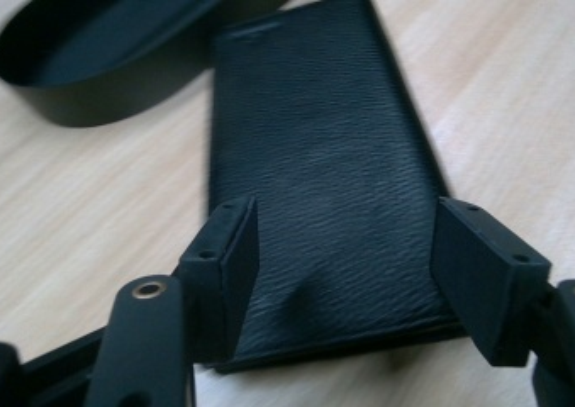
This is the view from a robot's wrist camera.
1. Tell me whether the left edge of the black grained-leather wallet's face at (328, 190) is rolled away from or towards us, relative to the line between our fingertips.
away from us
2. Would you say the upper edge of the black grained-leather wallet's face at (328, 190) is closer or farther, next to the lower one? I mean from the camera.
farther
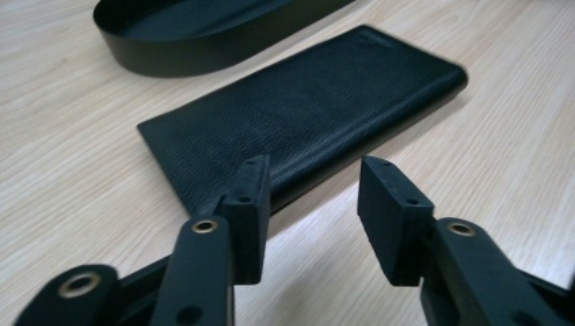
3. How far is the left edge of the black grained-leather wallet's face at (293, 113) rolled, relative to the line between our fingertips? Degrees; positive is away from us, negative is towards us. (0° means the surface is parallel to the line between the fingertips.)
4
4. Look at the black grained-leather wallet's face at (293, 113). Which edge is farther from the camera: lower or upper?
the upper edge
